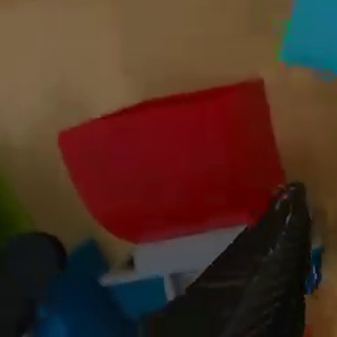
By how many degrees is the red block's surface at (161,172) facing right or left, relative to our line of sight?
24° left

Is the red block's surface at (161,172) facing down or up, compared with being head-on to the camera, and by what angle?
24° down

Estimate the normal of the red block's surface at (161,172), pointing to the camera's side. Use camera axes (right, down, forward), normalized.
x=-0.36, y=0.38, z=-0.85

